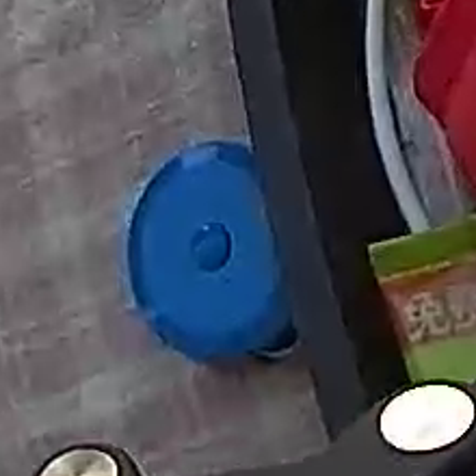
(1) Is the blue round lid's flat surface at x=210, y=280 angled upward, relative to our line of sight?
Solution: Yep
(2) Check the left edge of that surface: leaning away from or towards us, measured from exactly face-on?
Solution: Away
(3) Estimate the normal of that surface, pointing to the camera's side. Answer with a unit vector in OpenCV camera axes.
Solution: (-0.48, -0.25, -0.84)
